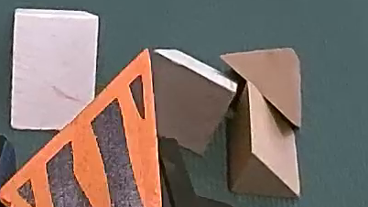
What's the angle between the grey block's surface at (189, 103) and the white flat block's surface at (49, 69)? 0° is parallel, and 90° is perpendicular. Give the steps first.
Normal (right, down, forward): (-0.33, 0.67, -0.67)
Other normal: (0.29, 0.20, -0.94)
Result: 49 degrees

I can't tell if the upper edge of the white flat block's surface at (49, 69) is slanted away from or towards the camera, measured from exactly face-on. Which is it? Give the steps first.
Normal (right, down, forward): (0.29, 0.20, -0.94)
Result: towards

